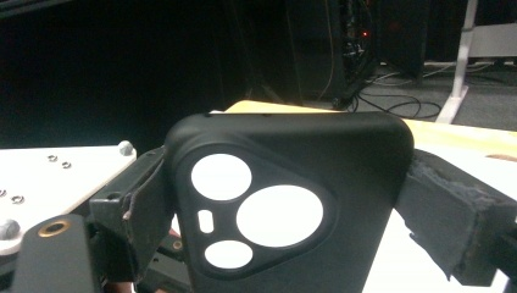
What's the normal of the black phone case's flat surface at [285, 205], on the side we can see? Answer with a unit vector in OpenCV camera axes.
x=0.09, y=0.36, z=-0.93
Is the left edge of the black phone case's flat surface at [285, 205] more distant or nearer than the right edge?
nearer
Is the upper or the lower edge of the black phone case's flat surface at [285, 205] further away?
lower
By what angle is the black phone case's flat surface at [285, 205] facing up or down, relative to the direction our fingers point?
down by 3 deg
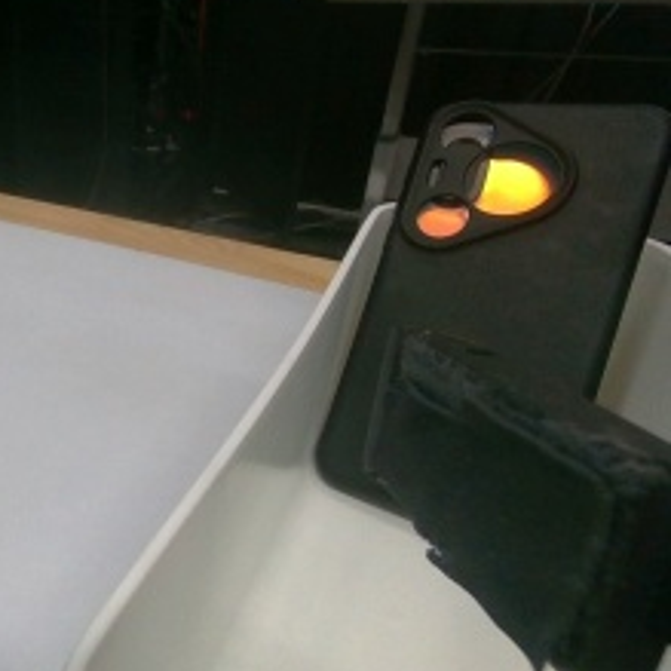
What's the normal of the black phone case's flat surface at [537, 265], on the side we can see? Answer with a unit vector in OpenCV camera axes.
x=-0.10, y=-0.22, z=-0.97
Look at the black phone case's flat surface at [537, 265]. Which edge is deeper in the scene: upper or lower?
upper
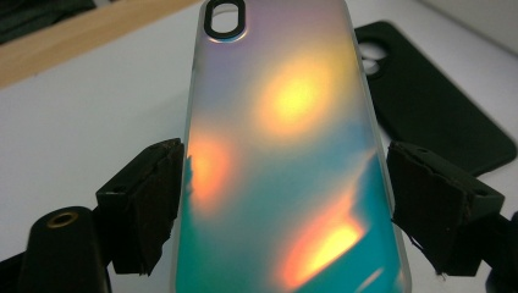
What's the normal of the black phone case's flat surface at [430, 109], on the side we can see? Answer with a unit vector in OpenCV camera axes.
x=-0.02, y=-0.47, z=-0.88
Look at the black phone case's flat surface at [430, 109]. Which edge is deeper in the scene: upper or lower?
upper
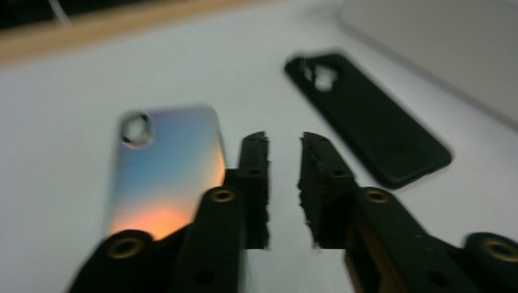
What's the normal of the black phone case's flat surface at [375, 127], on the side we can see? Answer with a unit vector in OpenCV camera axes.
x=0.11, y=-0.61, z=-0.78
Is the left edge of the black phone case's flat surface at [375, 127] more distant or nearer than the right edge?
nearer
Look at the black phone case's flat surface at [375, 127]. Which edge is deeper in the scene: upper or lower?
upper
